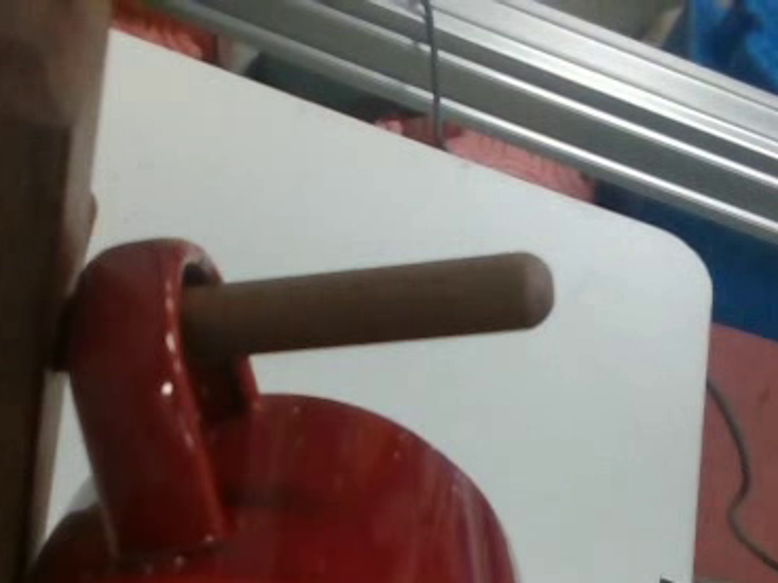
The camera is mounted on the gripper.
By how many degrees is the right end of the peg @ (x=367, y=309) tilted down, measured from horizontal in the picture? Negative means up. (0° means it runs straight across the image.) -6
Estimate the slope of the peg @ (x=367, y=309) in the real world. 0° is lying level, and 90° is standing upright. 32°
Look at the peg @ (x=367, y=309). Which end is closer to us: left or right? right
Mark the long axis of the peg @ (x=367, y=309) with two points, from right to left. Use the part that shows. (x=554, y=290) and (x=183, y=326)
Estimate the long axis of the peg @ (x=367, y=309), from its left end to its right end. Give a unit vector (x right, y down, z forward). (0.96, -0.09, -0.28)
